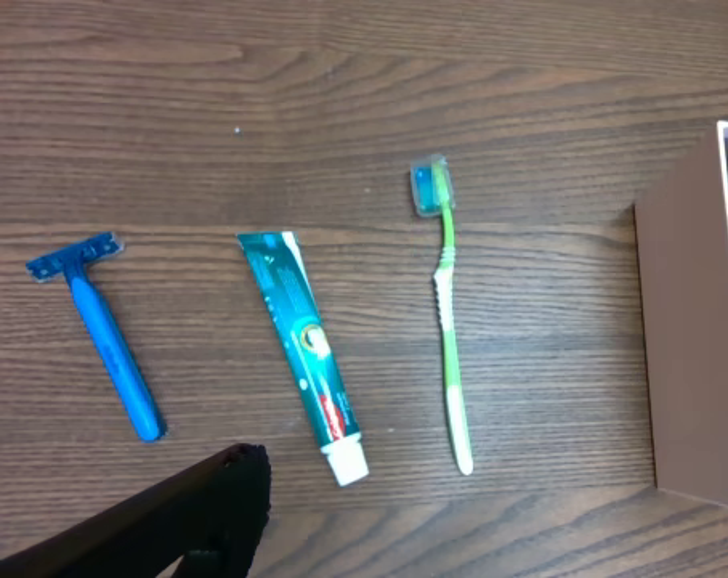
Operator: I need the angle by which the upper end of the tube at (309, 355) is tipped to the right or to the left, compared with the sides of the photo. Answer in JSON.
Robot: {"direction": "left", "degrees": 20}
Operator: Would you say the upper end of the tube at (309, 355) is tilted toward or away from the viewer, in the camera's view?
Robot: away
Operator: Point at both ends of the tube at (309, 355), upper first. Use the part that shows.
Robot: (264, 227) and (354, 481)
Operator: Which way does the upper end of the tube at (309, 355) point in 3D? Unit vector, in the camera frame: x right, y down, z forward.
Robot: x=-0.33, y=-0.90, z=0.27
